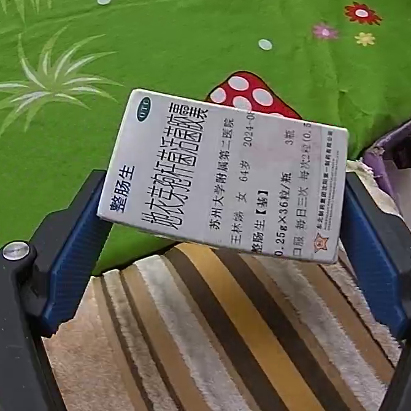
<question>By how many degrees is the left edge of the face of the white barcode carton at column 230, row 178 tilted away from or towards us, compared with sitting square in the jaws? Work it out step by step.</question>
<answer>Normal (right, down, forward): x=0.00, y=-0.12, z=-0.99
Line between the fingertips: x=1.00, y=0.01, z=-0.03
Result: 2 degrees towards</answer>
